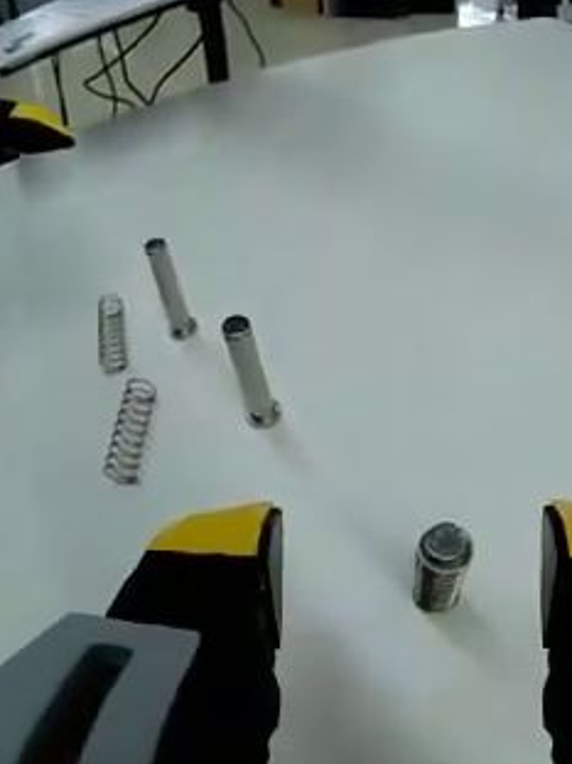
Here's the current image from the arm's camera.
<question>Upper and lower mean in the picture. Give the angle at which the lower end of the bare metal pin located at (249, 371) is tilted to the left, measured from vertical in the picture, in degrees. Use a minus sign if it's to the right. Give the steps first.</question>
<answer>Ends: lower (268, 427); upper (232, 315)
Result: -18</answer>
